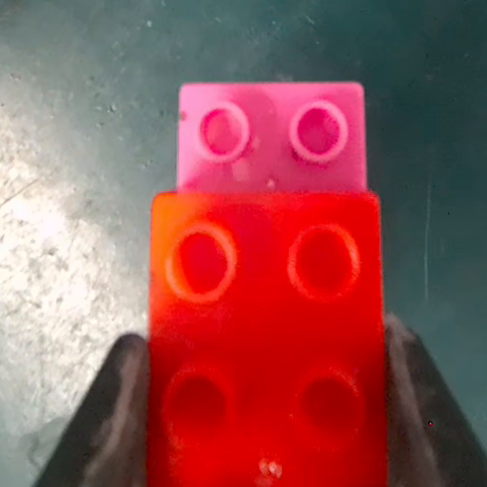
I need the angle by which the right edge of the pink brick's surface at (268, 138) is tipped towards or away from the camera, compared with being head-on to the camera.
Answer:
towards the camera by 2 deg
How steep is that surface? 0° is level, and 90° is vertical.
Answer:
15 deg
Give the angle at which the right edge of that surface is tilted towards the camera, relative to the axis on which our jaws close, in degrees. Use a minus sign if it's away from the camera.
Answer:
4
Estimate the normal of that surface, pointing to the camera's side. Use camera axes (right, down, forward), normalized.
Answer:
x=-0.08, y=0.12, z=-0.99
